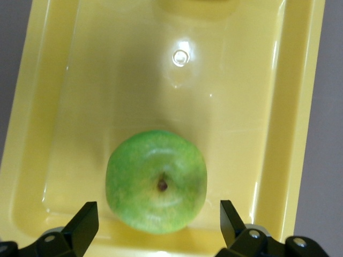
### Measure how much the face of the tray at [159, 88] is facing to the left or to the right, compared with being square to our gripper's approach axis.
right by 8 degrees

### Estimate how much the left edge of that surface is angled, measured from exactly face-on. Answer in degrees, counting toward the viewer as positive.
5

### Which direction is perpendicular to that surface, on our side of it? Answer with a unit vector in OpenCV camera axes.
[0.14, -0.02, -0.99]

